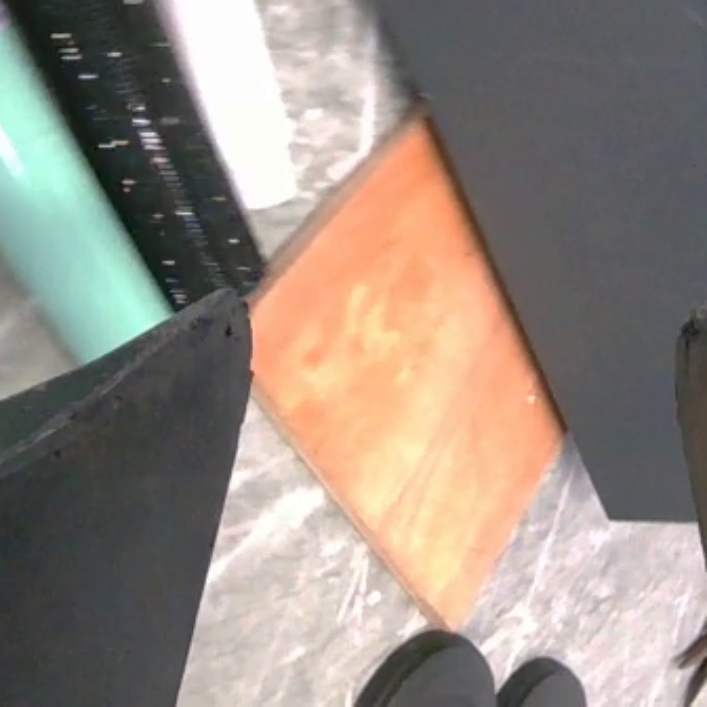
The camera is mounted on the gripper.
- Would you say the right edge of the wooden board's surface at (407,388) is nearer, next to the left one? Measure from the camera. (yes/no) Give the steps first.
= Normal (right, down, forward): (0.69, 0.17, -0.70)
Result: no
